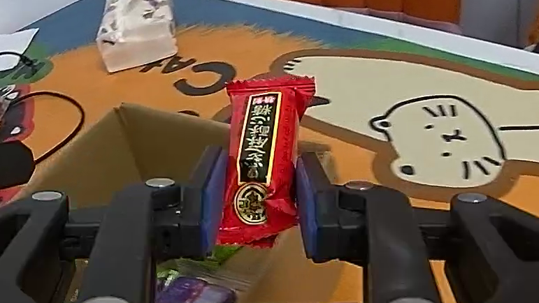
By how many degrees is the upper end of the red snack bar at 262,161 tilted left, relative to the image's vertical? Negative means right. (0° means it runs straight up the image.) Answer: -7
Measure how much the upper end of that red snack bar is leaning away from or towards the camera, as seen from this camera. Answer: Away from the camera by 22 degrees
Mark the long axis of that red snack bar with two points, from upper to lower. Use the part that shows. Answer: 273,71 and 252,251
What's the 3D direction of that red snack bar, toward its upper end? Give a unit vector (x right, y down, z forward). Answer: x=0.10, y=-0.92, z=0.39
